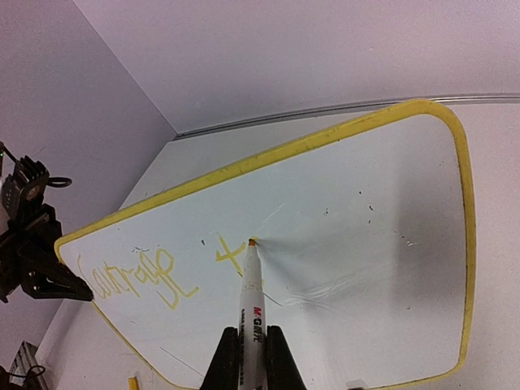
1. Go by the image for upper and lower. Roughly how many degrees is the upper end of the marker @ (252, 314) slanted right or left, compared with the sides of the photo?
0 degrees.
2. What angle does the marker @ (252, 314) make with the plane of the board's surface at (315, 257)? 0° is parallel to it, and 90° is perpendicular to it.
74 degrees.
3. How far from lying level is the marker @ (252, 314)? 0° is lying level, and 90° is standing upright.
20 degrees.
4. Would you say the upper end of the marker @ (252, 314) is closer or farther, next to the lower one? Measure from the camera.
Farther.
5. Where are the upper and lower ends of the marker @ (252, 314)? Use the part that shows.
(252, 239) and (251, 389)
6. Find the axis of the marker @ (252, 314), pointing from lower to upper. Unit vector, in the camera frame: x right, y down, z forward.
(-0.02, -0.36, 0.93)
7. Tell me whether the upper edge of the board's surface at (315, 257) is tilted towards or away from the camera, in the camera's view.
Towards.
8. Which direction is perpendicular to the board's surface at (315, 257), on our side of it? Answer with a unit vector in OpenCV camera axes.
(-0.24, 0.41, -0.88)
